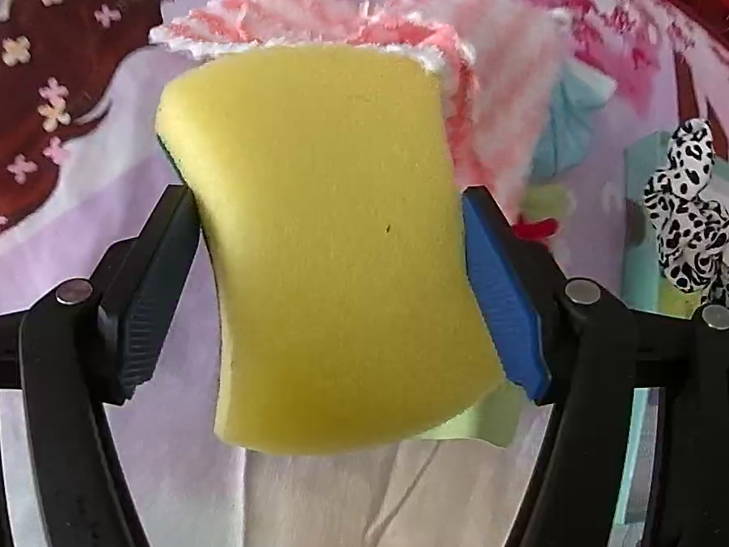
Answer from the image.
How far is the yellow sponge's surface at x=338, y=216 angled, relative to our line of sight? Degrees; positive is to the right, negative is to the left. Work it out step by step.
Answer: Normal (right, down, forward): (0.33, -0.09, -0.94)
Result: 17
